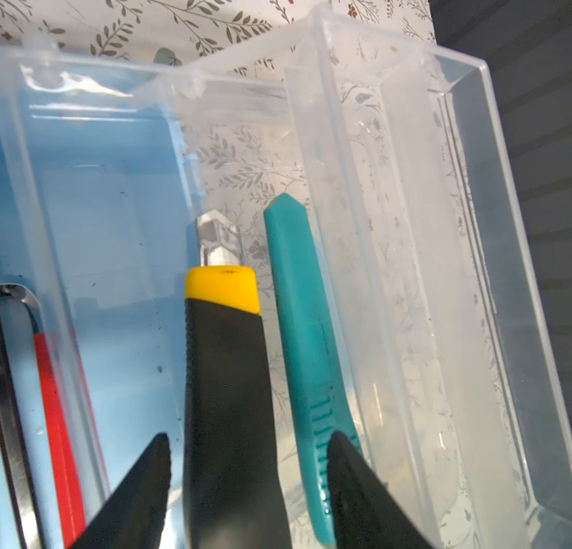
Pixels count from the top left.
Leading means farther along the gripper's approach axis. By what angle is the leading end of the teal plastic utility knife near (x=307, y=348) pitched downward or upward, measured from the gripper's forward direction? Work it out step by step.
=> Ends: upper (x=287, y=193); lower (x=332, y=544)
Axis, lower to upper (right, down, forward): [-0.13, -0.99, 0.11]
Fingers: [-0.12, -0.45, 0.89]
Result: 56° up
